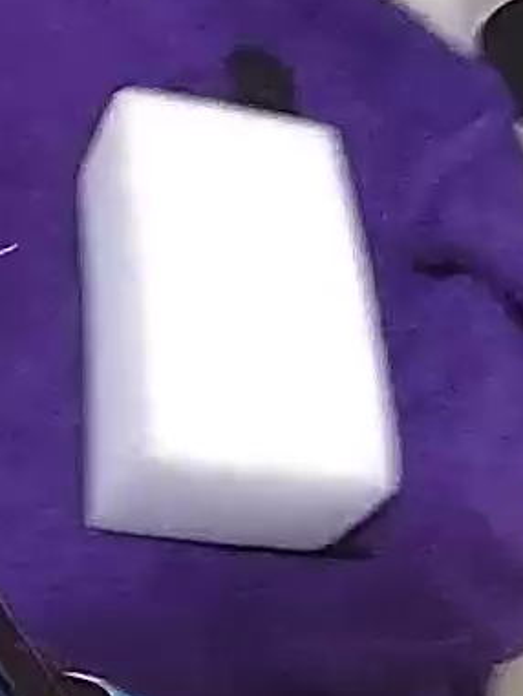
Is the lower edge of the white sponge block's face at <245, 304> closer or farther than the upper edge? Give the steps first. Normal (right, down, forward): [0.39, -0.50, -0.77]
Result: closer
